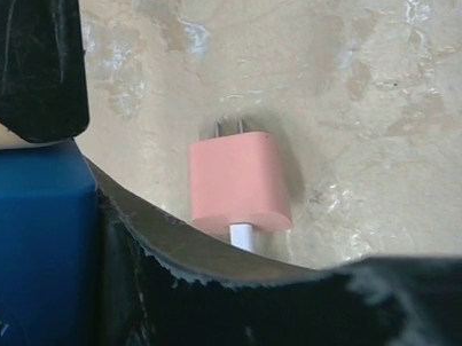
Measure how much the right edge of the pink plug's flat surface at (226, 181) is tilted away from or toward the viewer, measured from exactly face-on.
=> Toward by 22°
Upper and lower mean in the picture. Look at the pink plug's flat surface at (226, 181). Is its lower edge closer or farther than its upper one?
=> Closer
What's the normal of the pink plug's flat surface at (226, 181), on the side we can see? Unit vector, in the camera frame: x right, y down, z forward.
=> (-0.35, -0.30, -0.89)
